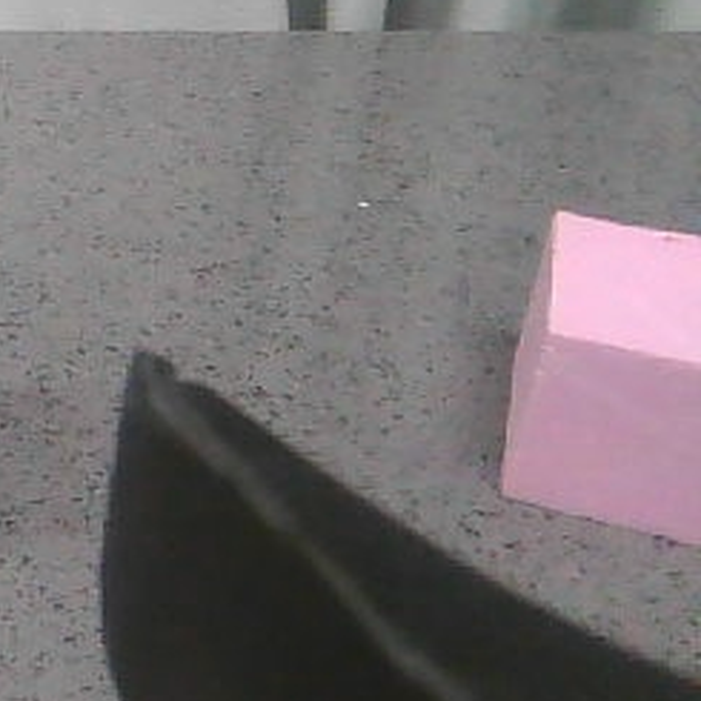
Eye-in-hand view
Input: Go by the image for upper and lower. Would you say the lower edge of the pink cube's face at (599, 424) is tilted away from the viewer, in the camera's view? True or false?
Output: true
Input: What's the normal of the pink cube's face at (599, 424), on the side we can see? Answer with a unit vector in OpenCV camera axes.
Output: [-0.19, 0.60, -0.78]
